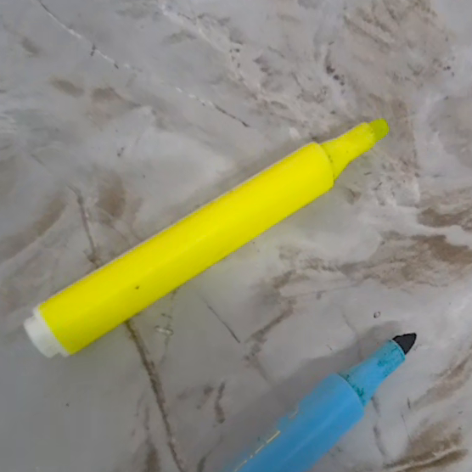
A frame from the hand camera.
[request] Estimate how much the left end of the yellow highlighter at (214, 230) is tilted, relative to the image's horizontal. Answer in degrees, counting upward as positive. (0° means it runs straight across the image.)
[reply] -32
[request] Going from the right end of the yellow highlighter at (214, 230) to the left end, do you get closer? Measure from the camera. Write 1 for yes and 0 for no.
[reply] 1
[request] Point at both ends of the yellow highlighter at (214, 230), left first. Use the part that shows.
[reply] (33, 343) and (386, 123)
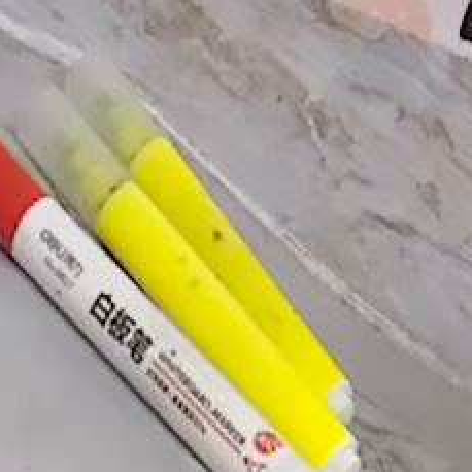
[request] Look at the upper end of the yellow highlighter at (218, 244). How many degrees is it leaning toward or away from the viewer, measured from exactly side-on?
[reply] Away by 35 deg.
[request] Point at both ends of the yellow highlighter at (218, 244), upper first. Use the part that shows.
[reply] (71, 60) and (353, 412)
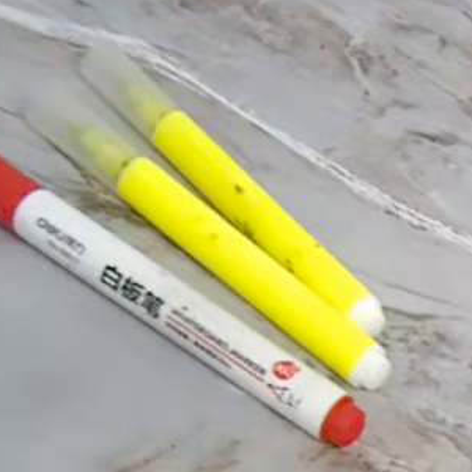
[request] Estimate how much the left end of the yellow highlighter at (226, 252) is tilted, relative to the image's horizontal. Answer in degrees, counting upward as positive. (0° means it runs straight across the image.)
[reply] 40
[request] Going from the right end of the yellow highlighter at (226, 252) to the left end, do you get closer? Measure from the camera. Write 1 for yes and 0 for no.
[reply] 0
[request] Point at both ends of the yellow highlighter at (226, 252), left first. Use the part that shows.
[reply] (36, 95) and (383, 381)
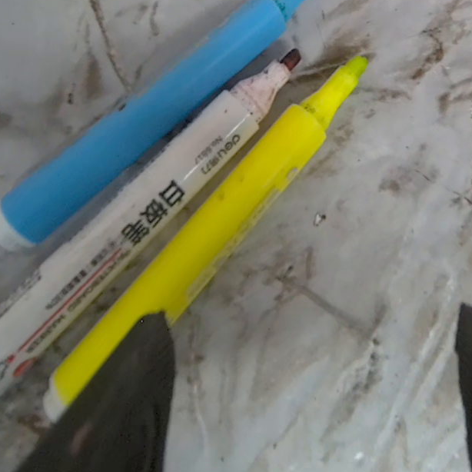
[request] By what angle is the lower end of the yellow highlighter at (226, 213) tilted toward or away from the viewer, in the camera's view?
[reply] 0 deg.
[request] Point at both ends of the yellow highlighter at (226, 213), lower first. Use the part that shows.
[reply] (45, 411) and (367, 59)
